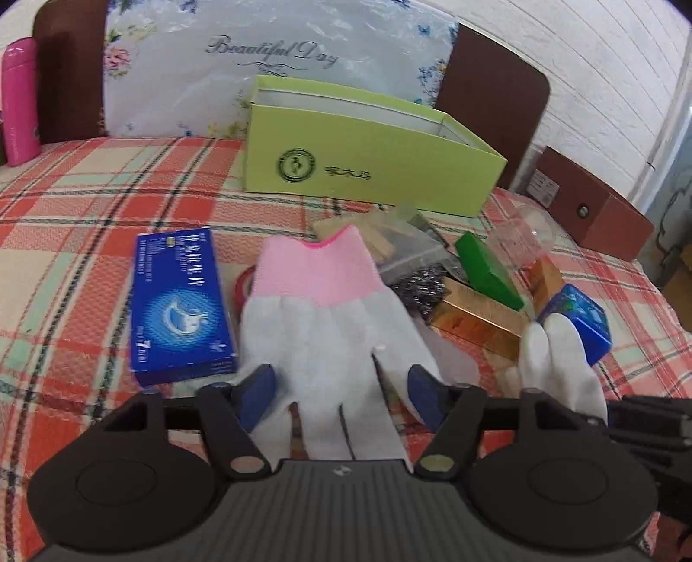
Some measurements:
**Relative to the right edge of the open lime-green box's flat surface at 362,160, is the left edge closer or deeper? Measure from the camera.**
closer

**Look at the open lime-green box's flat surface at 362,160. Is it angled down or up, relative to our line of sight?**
down

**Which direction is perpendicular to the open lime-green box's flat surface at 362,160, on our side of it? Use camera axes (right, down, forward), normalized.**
(0.21, 0.74, -0.65)

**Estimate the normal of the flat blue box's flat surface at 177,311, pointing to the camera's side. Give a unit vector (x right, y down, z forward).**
(0.24, -0.69, -0.68)

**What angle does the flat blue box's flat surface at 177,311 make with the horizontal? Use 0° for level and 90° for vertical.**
1°

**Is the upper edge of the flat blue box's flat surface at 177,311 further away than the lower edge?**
yes

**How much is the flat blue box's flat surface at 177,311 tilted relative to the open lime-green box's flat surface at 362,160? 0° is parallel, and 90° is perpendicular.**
89°

